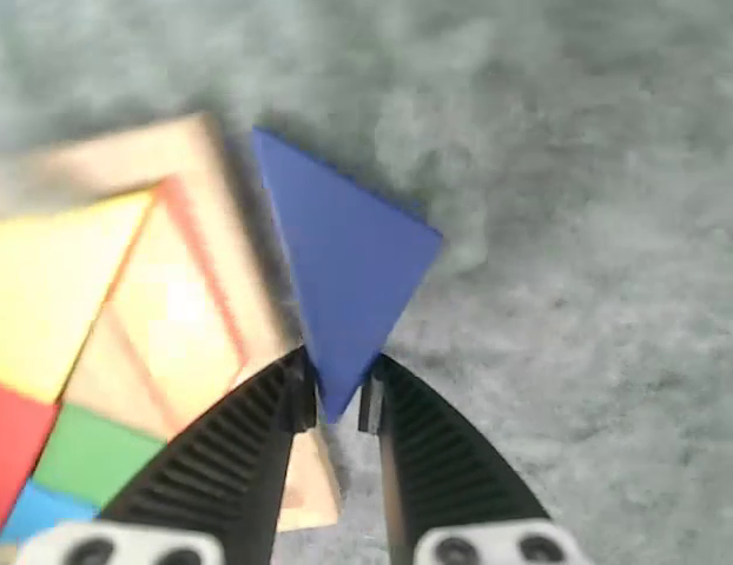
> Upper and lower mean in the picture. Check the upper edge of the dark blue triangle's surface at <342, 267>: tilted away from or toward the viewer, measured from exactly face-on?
Toward the viewer
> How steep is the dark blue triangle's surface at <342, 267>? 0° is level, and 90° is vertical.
12°
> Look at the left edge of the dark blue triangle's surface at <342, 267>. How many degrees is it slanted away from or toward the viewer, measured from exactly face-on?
Away from the viewer by 9°
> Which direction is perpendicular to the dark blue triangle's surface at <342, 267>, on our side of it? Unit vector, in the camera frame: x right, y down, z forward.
x=-0.11, y=0.26, z=-0.96
